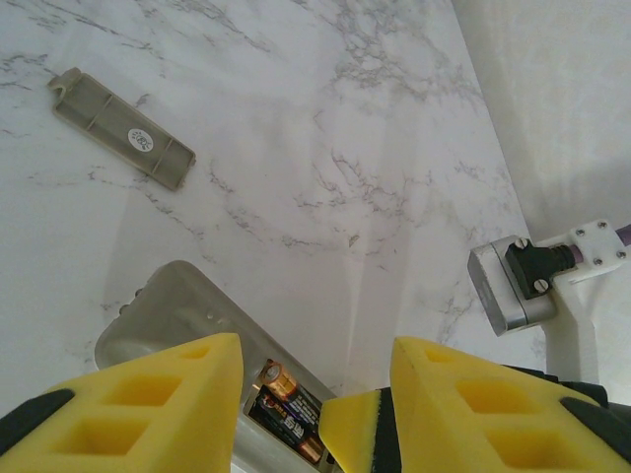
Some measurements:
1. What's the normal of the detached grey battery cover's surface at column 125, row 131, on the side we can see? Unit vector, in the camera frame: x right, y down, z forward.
(0.70, -0.25, -0.66)
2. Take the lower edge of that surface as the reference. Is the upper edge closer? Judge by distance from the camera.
no
